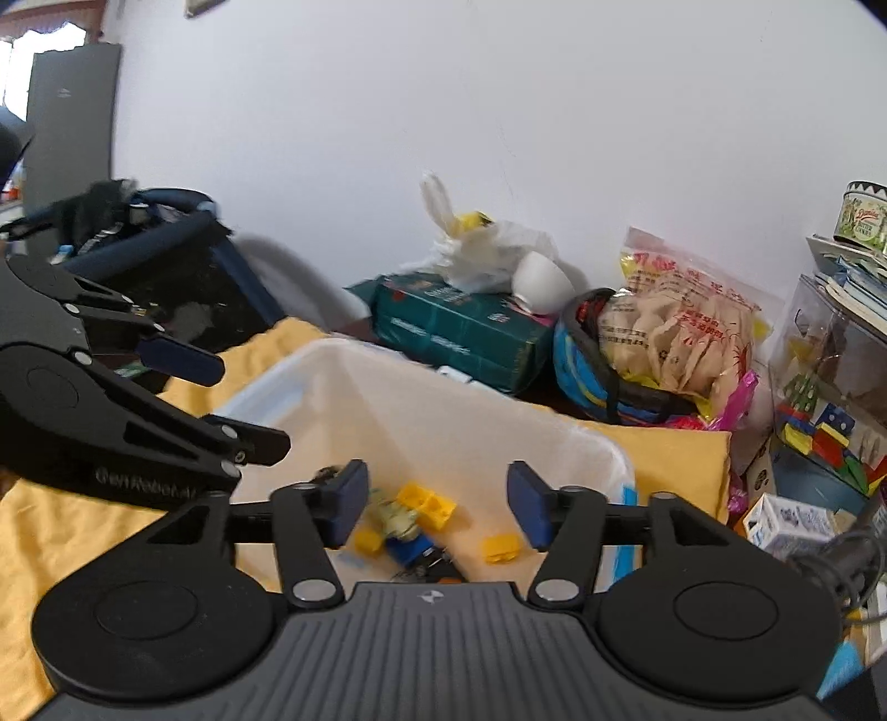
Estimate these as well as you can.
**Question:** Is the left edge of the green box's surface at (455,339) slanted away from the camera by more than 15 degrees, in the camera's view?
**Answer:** yes

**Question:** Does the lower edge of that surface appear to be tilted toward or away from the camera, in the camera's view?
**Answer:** away

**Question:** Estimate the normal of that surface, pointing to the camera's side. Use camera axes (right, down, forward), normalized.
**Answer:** x=-0.49, y=0.21, z=-0.85

